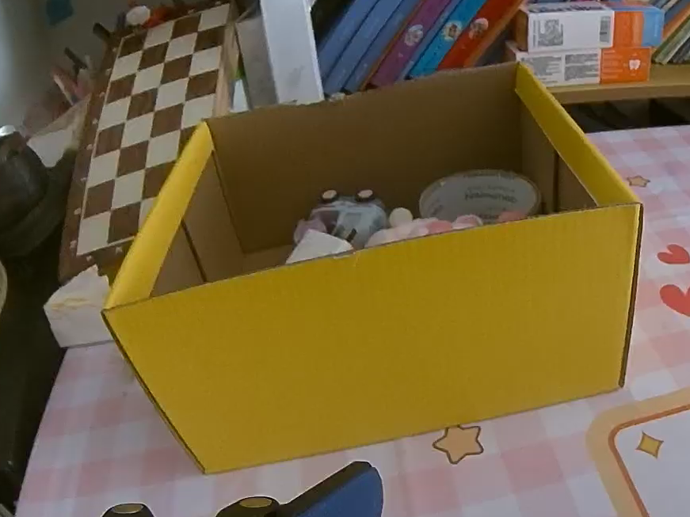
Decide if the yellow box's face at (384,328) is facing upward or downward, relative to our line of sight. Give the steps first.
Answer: Normal (right, down, forward): (0.01, 0.56, -0.83)
Result: down
